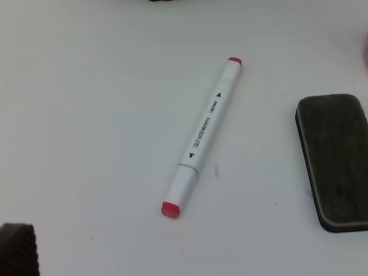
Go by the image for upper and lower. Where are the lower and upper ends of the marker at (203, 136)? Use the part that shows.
(168, 217) and (237, 58)
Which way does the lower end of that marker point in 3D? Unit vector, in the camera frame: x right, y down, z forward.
[-0.36, 0.79, -0.50]
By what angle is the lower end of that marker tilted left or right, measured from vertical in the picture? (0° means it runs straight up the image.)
24 degrees left
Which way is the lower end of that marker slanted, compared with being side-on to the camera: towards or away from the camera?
towards the camera
